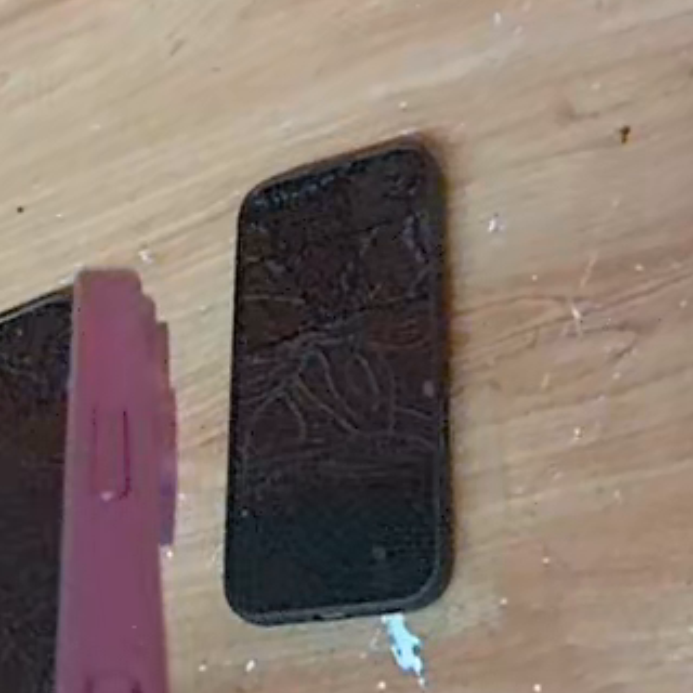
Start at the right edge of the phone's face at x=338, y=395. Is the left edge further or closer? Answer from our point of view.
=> Further.
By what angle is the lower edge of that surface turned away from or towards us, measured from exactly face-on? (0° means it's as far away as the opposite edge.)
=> 24 deg towards.
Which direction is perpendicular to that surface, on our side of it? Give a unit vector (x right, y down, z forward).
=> x=-0.44, y=-0.39, z=-0.81
